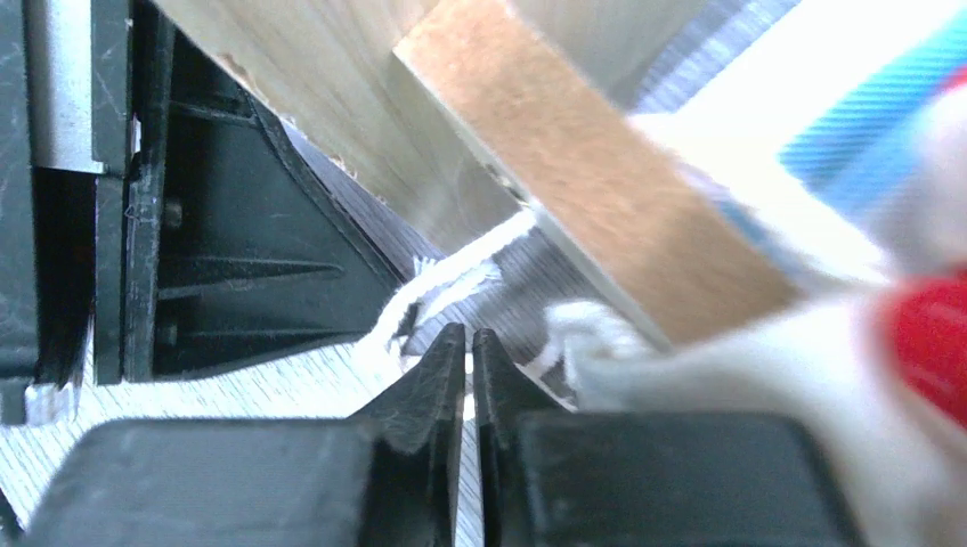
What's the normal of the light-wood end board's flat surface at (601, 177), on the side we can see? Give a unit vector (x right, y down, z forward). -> x=-0.20, y=-0.04, z=-0.98
